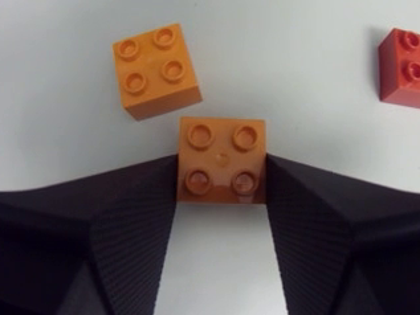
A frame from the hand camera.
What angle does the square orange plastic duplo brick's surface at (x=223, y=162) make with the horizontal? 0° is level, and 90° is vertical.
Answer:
3 degrees
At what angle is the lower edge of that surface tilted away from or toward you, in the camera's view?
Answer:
5 degrees toward
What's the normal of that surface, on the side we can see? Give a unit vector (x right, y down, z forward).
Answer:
[-0.03, -0.10, -0.99]
